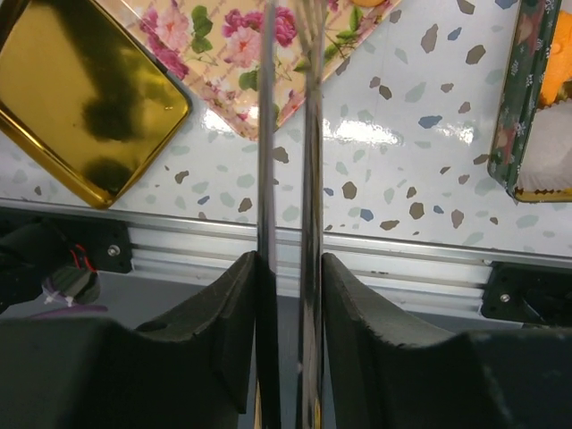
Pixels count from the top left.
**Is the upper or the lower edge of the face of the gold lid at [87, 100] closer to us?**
the upper edge

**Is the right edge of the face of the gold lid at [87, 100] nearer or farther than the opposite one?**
nearer

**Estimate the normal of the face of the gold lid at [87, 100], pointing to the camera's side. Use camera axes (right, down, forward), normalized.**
x=-0.17, y=0.44, z=-0.88

